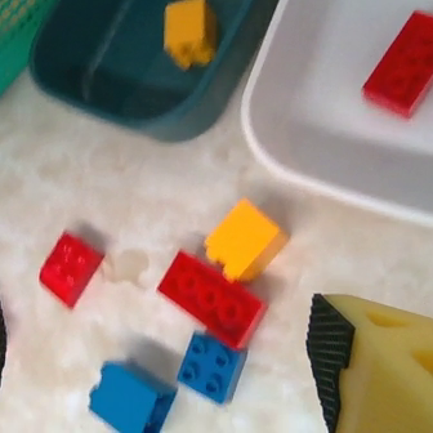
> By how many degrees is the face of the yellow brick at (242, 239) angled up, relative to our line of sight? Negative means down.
10
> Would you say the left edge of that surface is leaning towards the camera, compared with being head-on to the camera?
no
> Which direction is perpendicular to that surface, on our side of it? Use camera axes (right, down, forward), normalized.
(-0.32, -0.21, -0.92)
